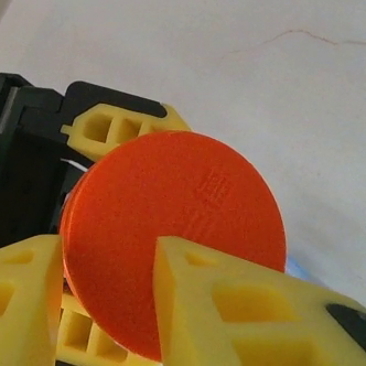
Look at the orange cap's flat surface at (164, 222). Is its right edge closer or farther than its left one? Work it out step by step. Normal (right, down, forward): [0.30, -0.11, -0.95]
Result: Farther
